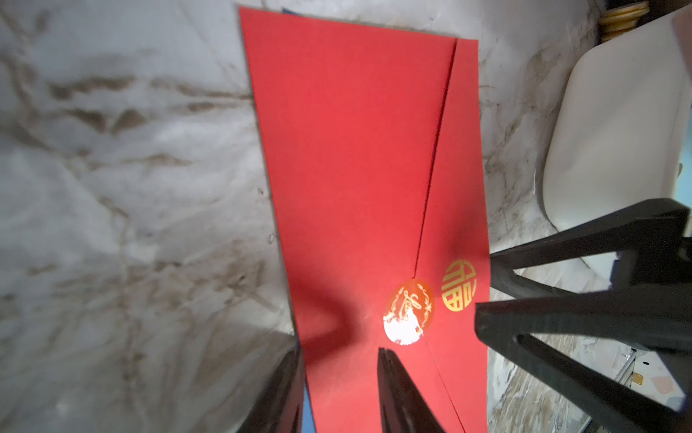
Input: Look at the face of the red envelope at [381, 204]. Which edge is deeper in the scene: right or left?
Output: The right edge.
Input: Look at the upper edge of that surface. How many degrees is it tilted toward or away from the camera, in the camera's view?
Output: 4° toward the camera.
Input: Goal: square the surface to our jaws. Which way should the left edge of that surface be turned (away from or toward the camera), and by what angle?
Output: Turn it 28° away from the camera.
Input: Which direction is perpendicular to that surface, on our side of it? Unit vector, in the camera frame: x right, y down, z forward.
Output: [0.48, 0.09, -0.87]
